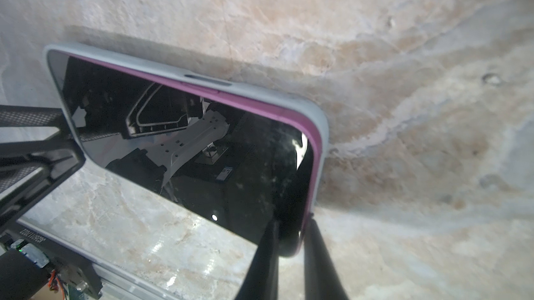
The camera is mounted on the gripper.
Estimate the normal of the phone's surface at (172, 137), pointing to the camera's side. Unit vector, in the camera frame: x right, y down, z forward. x=-0.38, y=0.49, z=-0.78
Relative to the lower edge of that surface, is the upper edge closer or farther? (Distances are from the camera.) closer
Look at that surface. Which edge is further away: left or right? left
